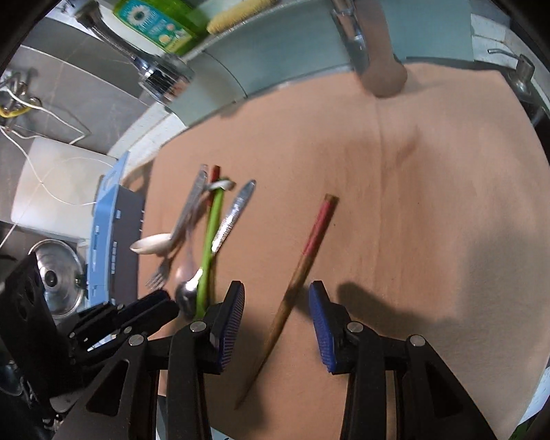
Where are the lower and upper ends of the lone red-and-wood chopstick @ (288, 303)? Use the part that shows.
(237, 408) and (331, 194)
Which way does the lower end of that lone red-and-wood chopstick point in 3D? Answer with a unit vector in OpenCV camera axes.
[-0.36, 0.93, -0.02]
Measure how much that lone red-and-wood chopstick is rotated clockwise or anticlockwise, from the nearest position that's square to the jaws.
clockwise by 21 degrees
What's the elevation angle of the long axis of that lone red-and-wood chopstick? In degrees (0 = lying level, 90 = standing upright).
1 degree
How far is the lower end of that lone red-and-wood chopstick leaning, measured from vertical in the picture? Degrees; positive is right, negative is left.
-24
